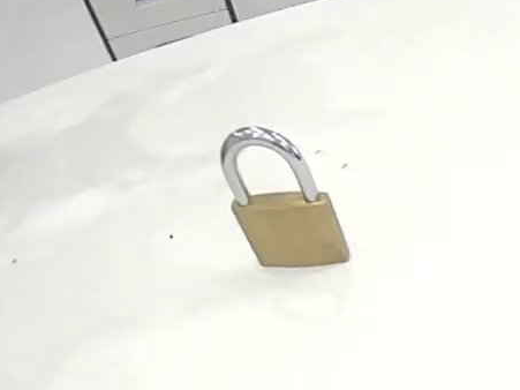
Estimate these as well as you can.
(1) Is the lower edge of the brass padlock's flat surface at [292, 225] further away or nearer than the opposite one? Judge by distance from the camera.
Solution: Further away
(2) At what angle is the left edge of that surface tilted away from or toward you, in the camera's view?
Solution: 19 degrees away
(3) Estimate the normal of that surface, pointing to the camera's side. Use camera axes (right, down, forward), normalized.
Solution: [-0.31, 0.49, -0.81]
